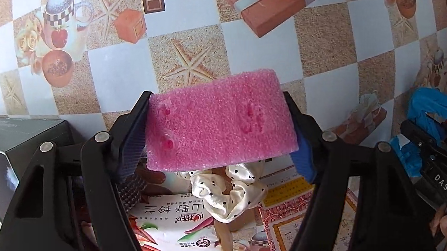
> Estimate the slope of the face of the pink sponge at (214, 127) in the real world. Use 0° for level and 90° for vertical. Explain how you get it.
Normal (right, down, forward): (-0.14, -0.14, -0.98)
Up: (0.05, 0.40, -0.91)
Result: 34°
